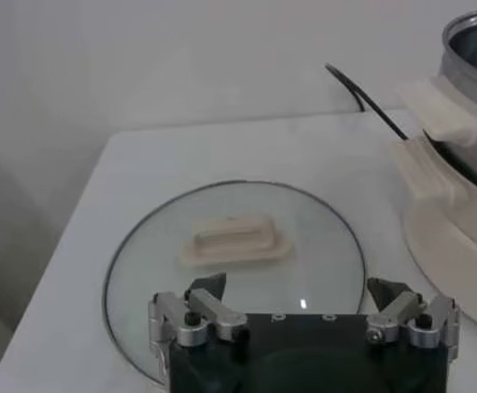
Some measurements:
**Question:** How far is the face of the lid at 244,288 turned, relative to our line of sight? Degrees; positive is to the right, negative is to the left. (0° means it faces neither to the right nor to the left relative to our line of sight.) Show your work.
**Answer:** Normal (right, down, forward): (-0.09, -0.74, -0.67)
Result: -6

